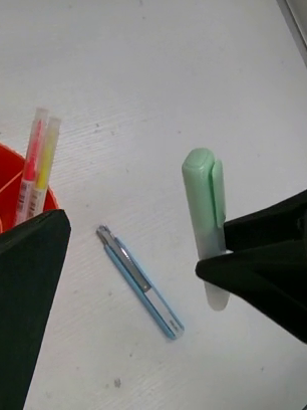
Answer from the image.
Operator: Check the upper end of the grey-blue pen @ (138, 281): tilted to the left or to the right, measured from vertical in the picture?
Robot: To the left
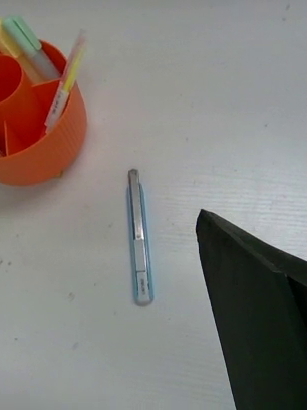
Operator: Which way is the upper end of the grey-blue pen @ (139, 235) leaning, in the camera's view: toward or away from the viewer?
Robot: Away from the viewer
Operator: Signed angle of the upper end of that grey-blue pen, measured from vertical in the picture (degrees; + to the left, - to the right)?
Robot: 5
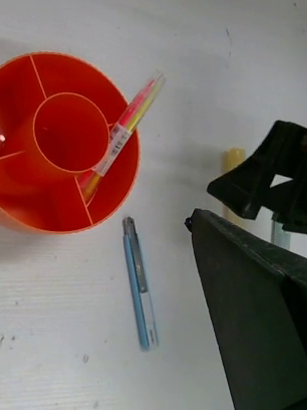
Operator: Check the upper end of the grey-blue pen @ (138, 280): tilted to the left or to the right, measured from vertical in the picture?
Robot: To the left
